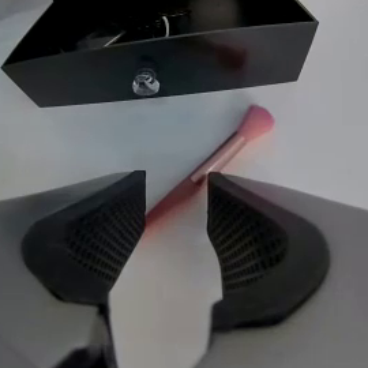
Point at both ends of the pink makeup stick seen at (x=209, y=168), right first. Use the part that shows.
(x=267, y=111) and (x=144, y=223)
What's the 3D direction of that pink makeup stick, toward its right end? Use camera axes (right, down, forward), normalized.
[0.76, -0.65, 0.02]
